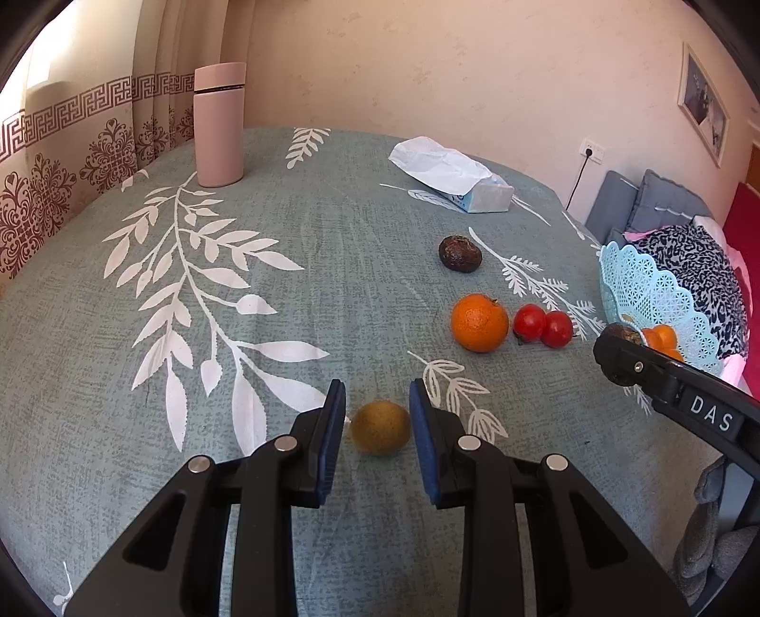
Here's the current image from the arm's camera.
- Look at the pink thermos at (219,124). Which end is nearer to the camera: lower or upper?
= The upper end.
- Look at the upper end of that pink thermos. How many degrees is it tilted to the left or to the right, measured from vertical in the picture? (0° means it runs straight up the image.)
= 2 deg to the right.
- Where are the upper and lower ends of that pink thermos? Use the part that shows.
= (224,62) and (219,187)
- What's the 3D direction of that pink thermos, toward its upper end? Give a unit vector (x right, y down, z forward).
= (0.22, -0.70, -0.68)
